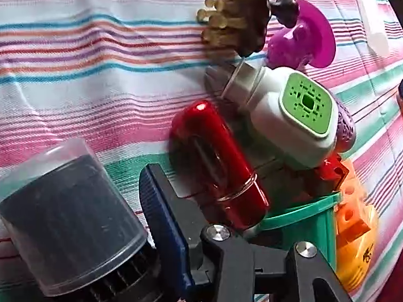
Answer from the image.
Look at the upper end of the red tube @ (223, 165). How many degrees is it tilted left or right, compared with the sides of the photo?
31° left
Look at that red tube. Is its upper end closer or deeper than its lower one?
Closer
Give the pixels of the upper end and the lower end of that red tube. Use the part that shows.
(186, 107) and (257, 223)
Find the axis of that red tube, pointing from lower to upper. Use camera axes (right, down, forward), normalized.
x=-0.55, y=-0.83, z=-0.09
